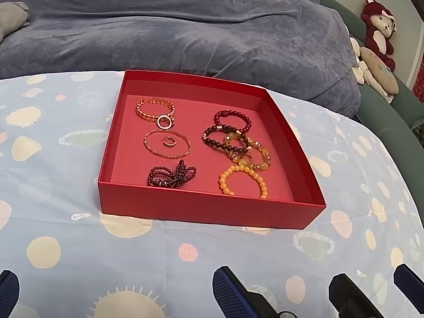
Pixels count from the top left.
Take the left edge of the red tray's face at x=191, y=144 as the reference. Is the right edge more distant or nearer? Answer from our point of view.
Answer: more distant
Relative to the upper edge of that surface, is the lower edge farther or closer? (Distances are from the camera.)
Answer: closer
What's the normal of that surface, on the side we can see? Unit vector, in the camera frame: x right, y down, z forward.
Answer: x=0.26, y=-0.70, z=-0.66
